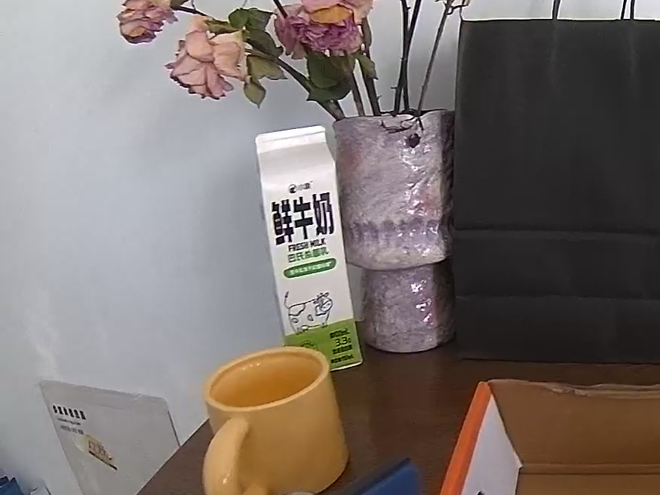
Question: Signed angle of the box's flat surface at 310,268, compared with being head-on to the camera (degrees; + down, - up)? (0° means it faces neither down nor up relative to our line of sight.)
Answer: 12

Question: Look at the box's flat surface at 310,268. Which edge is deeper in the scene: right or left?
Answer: The right edge.

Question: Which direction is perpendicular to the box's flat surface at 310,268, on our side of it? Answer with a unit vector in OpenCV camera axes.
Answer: [0.20, 0.17, -0.97]

